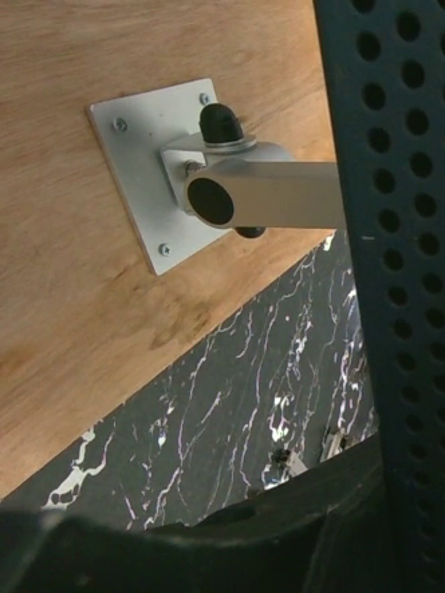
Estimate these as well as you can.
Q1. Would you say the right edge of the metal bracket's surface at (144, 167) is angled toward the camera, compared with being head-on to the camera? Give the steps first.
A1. Normal (right, down, forward): x=0.81, y=0.03, z=-0.59
Result: nope

